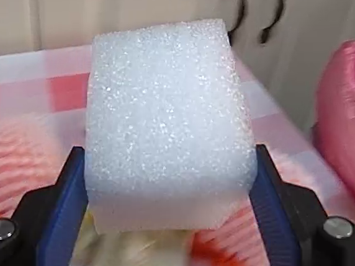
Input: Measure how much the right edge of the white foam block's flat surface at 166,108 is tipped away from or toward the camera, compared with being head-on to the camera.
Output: Away by 5 degrees.
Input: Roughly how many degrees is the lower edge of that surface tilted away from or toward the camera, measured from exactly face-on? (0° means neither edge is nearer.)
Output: Toward by 29 degrees.
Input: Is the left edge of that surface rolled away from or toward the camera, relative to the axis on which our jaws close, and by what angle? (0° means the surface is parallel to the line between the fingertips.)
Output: Toward by 4 degrees.
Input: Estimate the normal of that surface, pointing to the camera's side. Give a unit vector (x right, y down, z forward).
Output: [0.11, -0.42, -0.90]
